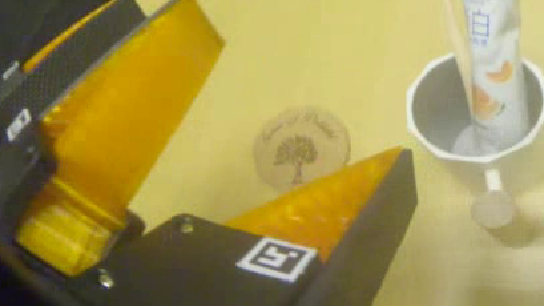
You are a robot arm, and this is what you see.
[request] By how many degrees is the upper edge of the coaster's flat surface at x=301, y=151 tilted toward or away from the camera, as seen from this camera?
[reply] 24° away from the camera
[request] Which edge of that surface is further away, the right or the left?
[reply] the left edge
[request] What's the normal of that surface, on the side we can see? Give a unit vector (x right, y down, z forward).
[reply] x=-0.52, y=-0.36, z=-0.78
